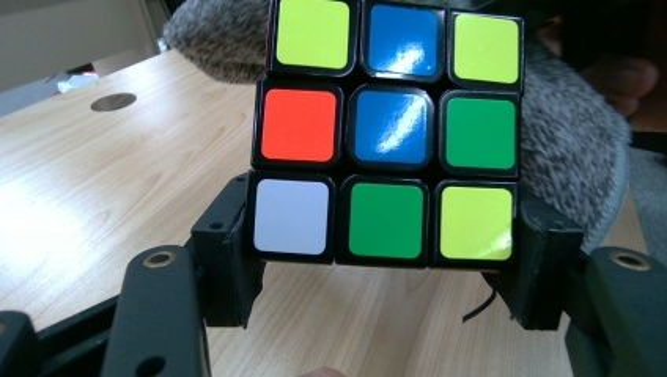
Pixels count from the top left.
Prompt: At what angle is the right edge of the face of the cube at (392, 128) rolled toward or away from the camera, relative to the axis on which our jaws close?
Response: away by 3 degrees

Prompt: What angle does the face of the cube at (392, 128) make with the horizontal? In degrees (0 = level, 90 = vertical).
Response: 50 degrees

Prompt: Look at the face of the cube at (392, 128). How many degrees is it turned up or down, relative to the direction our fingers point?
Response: up by 19 degrees

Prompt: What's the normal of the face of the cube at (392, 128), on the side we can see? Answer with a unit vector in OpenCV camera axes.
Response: [0.05, 0.00, -1.00]

